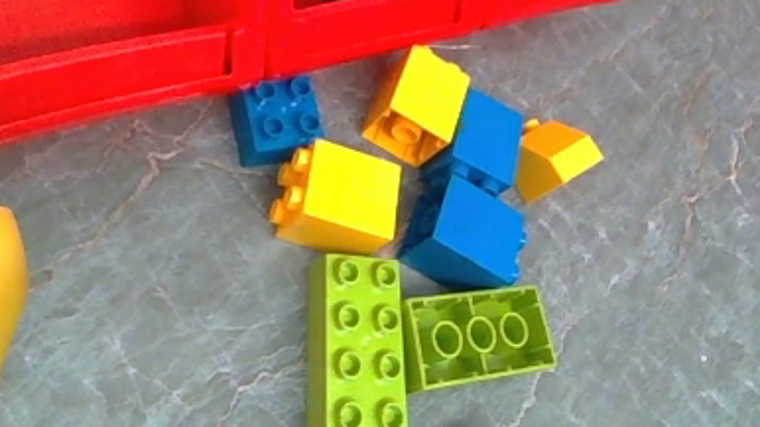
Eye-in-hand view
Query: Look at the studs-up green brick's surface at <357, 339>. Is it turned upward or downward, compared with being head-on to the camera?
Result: Up
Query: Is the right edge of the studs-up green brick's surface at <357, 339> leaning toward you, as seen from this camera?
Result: No
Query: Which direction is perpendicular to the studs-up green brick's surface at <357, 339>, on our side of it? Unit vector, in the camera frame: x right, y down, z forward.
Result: (0.42, -0.30, -0.85)
